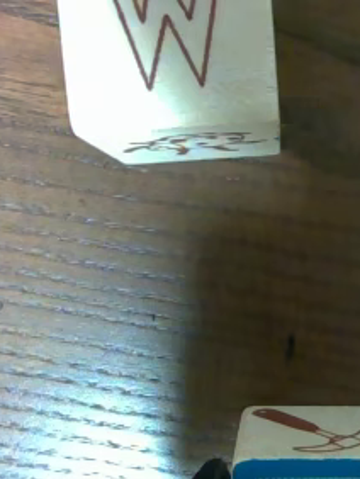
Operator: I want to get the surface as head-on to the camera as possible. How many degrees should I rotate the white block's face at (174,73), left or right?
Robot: Turn it right by 10 deg
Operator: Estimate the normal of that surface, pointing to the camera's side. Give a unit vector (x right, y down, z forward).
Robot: (-0.16, -0.02, -0.99)
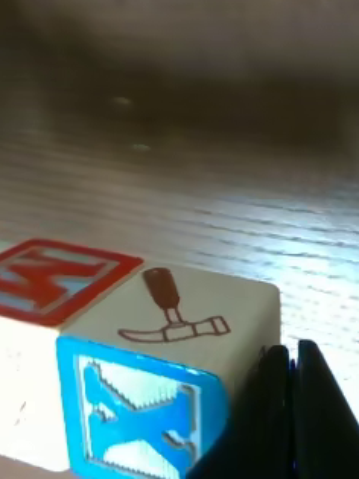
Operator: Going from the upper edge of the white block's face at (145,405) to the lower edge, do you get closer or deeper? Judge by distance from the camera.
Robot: Deeper
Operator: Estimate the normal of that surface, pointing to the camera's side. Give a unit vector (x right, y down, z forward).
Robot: (-0.39, 0.29, -0.87)
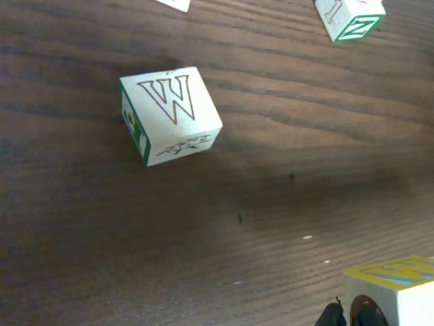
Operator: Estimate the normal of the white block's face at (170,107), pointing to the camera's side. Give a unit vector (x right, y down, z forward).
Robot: (0.22, -0.27, -0.94)
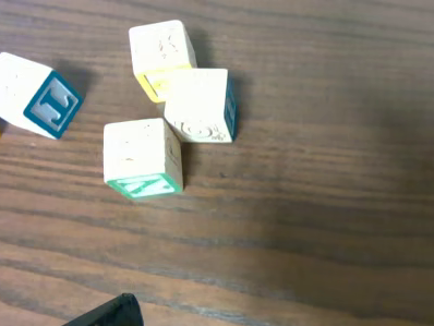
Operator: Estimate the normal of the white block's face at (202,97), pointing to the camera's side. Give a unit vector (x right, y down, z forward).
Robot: (-0.22, -0.38, -0.90)
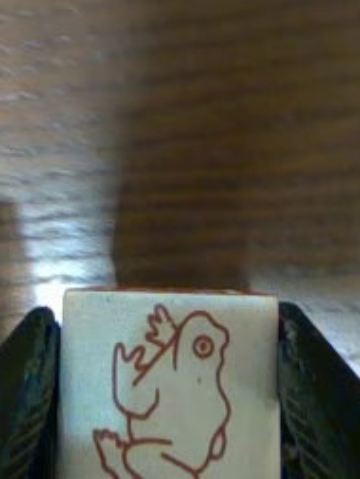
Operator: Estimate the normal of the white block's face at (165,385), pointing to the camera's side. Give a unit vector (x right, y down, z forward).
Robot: (0.00, -0.05, -1.00)
